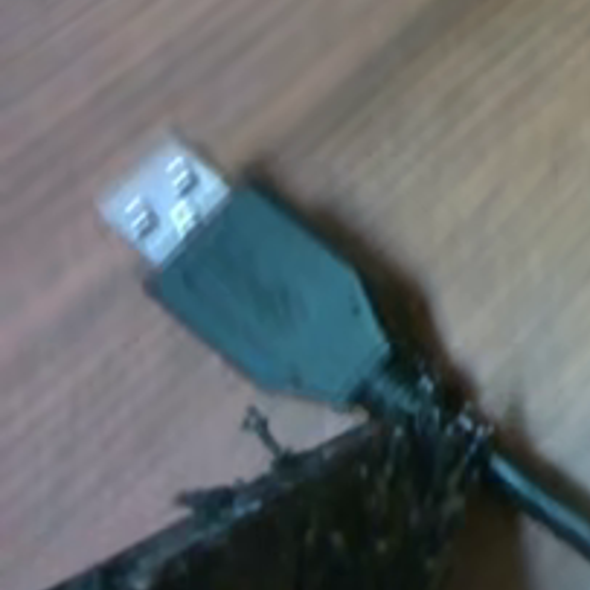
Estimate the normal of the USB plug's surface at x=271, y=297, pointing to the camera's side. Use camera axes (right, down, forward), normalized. (-0.55, -0.27, -0.79)
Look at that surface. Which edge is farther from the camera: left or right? left
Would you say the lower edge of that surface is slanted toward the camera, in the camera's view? yes
